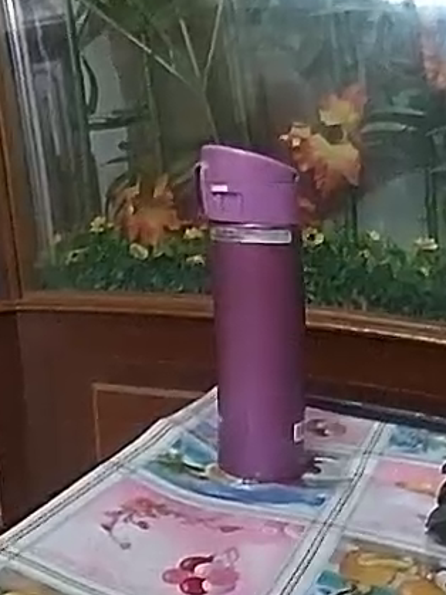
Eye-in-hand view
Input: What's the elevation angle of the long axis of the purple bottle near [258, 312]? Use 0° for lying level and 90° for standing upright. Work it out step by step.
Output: Ends: lower [262, 480]; upper [244, 144]
Axis, upper to lower (right, down, forward): [0.03, 0.99, 0.15]
Up: [0.06, -0.99, -0.15]
Result: 85 deg
